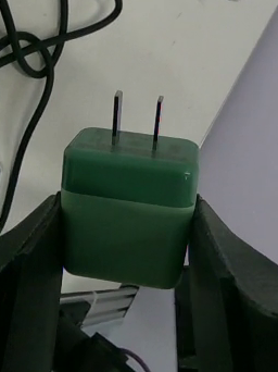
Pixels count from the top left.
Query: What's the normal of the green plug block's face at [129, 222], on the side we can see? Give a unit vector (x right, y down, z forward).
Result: x=-0.11, y=0.41, z=-0.90
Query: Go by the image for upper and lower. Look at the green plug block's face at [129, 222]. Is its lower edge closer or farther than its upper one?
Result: farther
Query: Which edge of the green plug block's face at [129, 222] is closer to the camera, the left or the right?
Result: the right edge
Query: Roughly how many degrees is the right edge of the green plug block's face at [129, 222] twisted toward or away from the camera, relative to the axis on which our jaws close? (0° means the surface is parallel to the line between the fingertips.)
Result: 5 deg toward the camera
